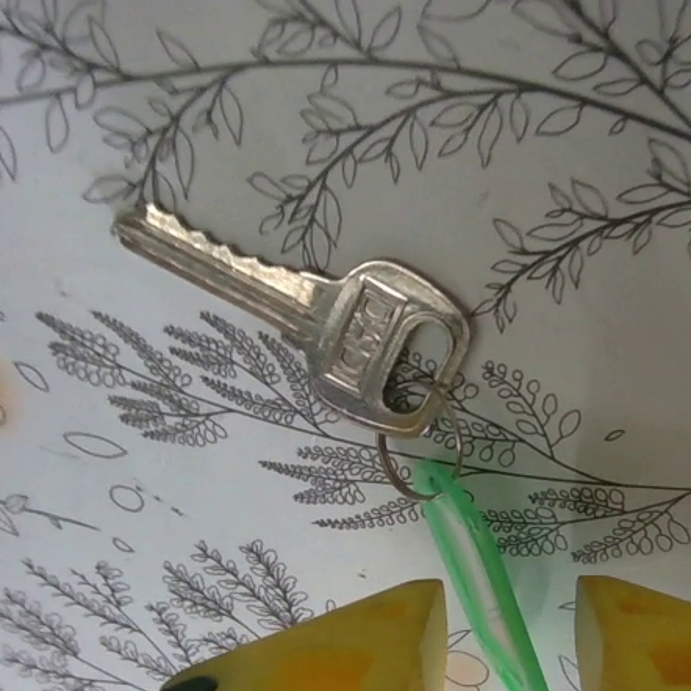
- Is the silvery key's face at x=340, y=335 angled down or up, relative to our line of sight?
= down
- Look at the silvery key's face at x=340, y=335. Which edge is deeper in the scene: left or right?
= left
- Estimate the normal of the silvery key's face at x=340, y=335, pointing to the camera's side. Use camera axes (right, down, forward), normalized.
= (-0.37, 0.35, -0.86)
